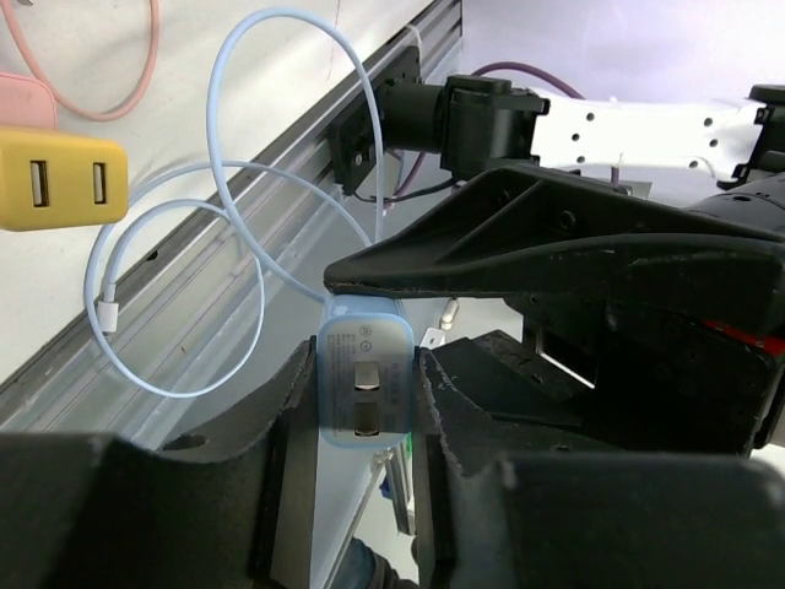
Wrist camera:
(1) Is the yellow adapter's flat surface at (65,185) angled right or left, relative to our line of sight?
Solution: right
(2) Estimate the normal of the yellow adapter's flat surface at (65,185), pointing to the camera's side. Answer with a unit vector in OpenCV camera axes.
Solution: [0.92, 0.22, -0.33]
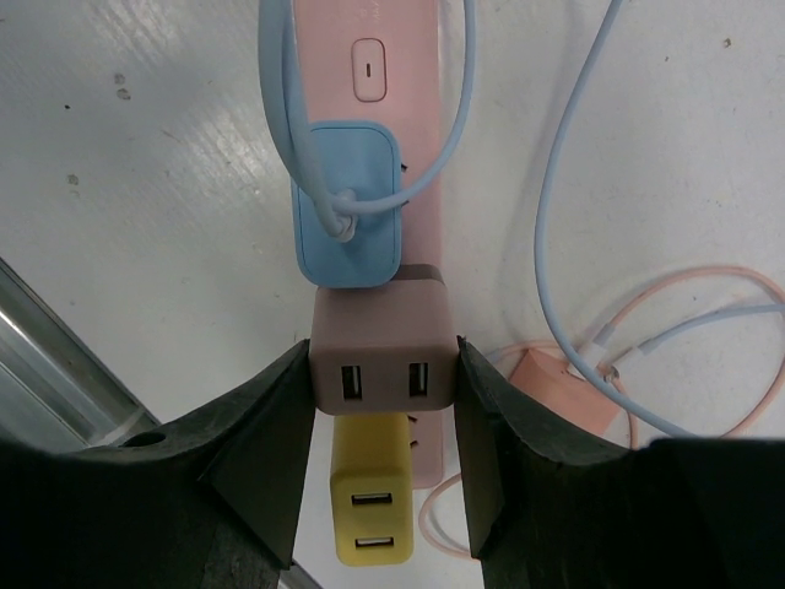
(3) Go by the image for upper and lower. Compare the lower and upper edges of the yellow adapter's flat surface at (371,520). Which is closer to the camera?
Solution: the upper edge
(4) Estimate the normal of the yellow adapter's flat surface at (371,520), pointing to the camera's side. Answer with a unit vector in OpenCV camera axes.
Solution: [0.03, 0.31, -0.95]
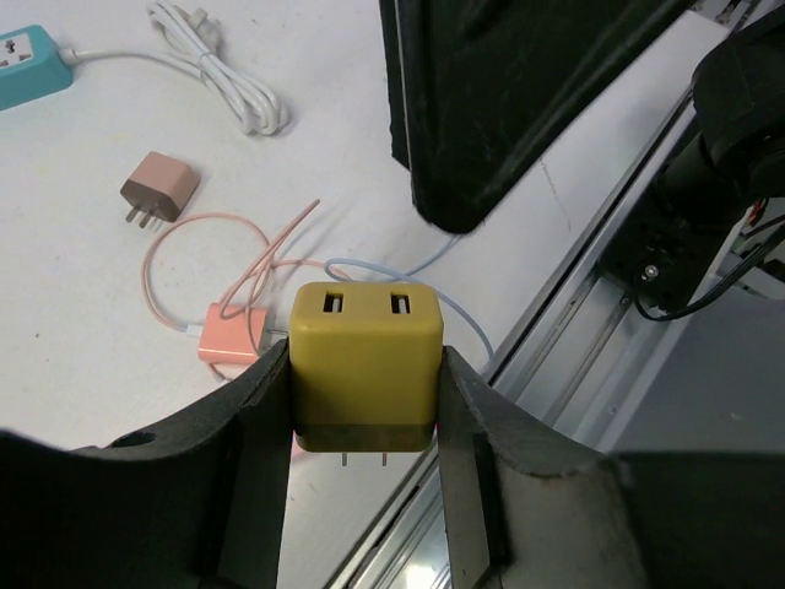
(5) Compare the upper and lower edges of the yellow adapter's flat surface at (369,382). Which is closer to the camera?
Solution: the upper edge
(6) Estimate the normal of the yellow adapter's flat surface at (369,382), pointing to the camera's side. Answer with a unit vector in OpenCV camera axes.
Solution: [0.00, 0.39, -0.92]
